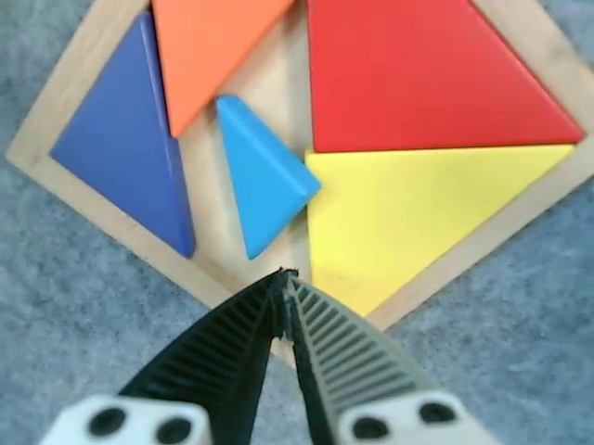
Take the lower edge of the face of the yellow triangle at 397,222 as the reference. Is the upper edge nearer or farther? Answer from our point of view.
nearer

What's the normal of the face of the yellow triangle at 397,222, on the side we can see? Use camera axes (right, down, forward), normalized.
x=-0.06, y=0.44, z=-0.90

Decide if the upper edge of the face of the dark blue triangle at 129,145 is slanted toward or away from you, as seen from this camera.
toward

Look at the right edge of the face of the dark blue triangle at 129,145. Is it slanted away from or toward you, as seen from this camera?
toward

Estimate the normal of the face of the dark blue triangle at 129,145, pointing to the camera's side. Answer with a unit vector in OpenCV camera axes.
x=-0.08, y=0.42, z=-0.90

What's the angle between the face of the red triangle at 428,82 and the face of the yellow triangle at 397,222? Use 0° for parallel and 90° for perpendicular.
1 degree

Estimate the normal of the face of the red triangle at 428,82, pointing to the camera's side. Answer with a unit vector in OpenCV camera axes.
x=-0.06, y=0.42, z=-0.91

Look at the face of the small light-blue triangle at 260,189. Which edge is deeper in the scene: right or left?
left

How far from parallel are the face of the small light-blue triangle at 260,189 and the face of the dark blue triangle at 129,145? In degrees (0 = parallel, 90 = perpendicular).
25 degrees

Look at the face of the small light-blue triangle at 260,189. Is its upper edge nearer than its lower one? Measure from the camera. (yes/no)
yes

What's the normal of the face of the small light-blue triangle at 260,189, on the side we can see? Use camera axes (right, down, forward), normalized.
x=-0.49, y=0.43, z=-0.76

